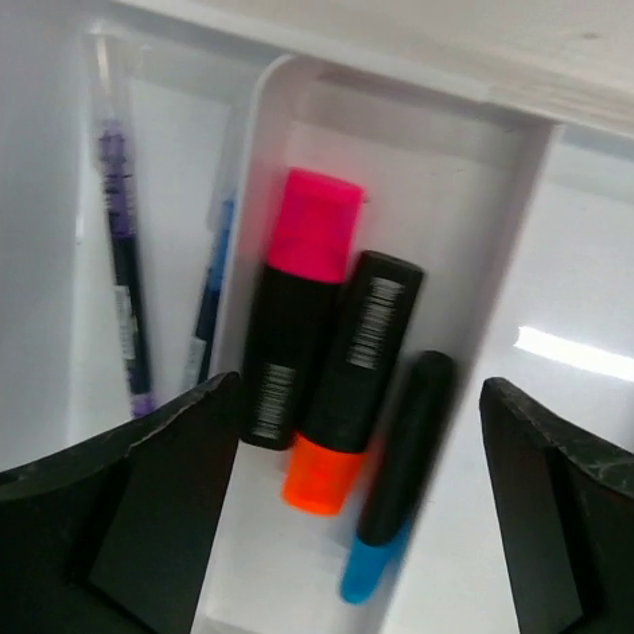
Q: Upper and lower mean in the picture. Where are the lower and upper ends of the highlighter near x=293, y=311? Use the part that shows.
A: x=260, y=446 and x=326, y=177
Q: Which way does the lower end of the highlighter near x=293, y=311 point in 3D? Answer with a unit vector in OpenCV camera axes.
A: (-0.24, 0.90, 0.36)
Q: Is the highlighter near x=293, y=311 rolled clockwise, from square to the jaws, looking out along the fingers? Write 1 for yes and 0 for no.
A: 1
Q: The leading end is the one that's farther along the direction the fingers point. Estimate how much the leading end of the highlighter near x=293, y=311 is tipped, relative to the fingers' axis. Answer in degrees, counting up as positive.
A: 60
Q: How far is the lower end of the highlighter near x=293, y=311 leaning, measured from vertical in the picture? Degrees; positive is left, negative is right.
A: 14
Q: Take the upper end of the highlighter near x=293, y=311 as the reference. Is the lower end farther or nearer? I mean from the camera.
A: Farther.
